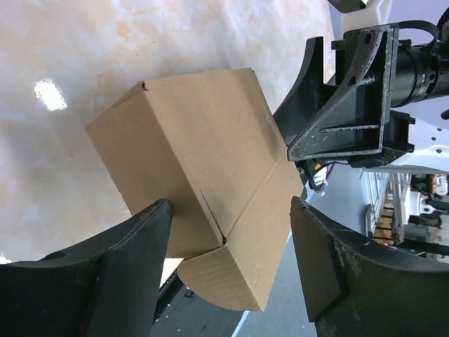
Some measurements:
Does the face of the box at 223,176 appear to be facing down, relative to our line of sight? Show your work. Normal (right, down, forward): x=0.80, y=-0.31, z=-0.52
Result: nope
